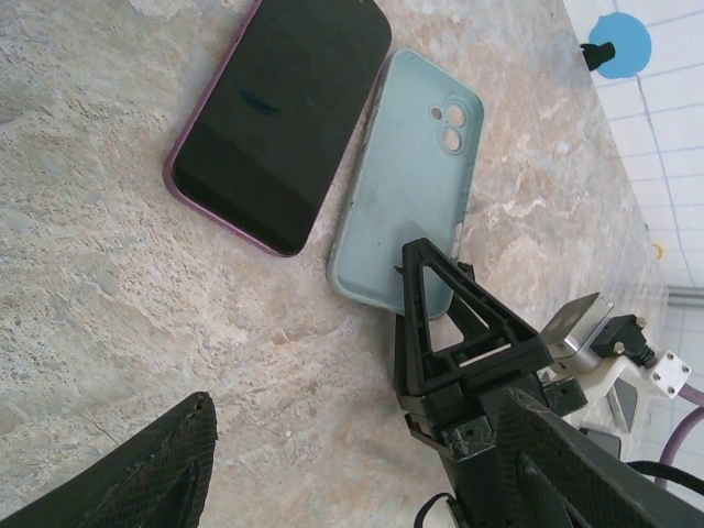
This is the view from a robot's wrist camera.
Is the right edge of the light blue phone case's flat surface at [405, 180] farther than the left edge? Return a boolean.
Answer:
True
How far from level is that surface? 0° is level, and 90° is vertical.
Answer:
8°
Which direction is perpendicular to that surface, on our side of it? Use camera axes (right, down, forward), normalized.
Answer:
x=0.61, y=-0.04, z=-0.79
